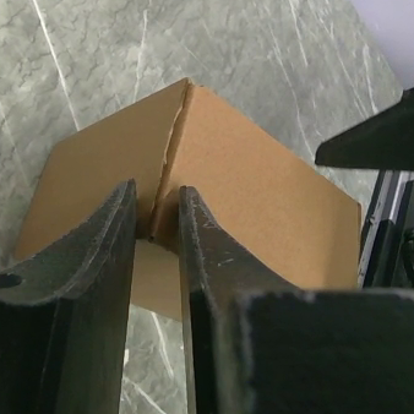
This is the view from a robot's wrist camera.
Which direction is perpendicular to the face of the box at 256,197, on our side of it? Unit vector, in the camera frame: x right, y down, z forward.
(0.68, -0.14, -0.72)
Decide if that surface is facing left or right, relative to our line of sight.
Right.
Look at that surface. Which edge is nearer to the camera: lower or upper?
The lower edge.
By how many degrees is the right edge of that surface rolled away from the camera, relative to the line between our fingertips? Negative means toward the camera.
40
